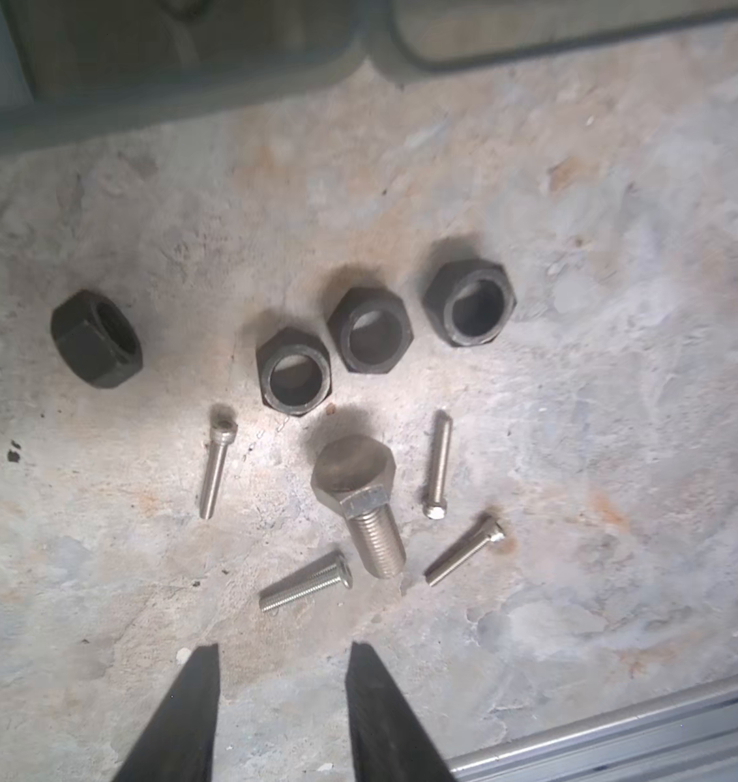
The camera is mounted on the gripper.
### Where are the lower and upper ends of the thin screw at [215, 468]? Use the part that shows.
[204, 518] and [224, 419]

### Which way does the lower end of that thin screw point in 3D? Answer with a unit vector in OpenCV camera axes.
x=-0.31, y=0.89, z=0.34

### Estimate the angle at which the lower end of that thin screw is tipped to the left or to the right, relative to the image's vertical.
11° left

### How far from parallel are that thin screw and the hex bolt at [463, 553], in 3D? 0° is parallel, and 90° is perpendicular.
28°

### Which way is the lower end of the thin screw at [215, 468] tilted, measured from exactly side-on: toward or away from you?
away

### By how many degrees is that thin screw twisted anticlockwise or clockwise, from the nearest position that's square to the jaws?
14° clockwise

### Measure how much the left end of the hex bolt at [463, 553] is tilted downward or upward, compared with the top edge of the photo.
38° down

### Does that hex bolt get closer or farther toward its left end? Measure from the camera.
farther

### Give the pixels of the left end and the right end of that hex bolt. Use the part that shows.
[426, 582] and [499, 524]

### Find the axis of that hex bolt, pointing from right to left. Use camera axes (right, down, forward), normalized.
x=-0.71, y=0.69, z=0.16

